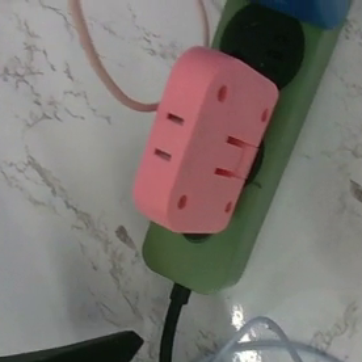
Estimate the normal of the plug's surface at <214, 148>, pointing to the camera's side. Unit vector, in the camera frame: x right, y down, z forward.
(0.75, 0.36, -0.55)

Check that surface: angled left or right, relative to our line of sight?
right

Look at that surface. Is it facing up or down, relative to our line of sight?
down

